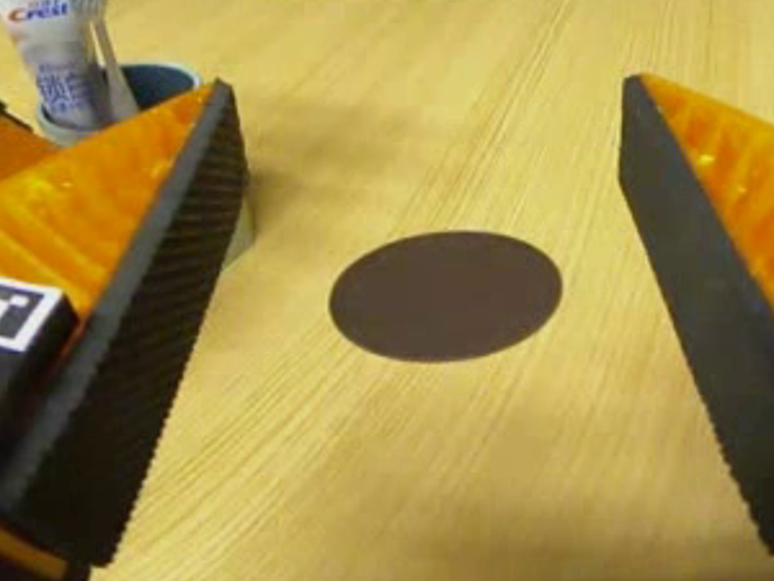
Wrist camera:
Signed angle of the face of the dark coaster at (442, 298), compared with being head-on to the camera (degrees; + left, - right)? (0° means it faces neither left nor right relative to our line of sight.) 10
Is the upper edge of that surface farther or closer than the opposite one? Farther.
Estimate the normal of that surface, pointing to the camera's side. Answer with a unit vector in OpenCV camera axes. x=-0.16, y=-0.66, z=-0.73
